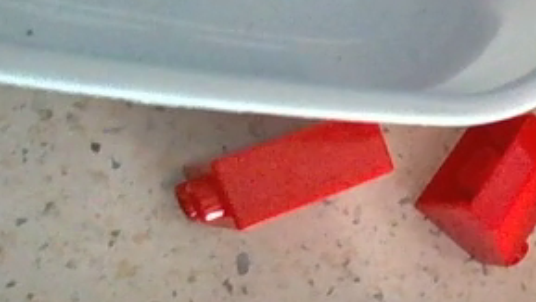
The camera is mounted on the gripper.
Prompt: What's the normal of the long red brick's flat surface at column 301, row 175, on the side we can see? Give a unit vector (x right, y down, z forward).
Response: (0.27, -0.01, -0.96)

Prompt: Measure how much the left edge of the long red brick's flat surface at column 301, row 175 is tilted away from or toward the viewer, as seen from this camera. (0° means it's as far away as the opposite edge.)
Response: toward the viewer by 18°

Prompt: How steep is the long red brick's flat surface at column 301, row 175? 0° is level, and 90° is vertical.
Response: 2°

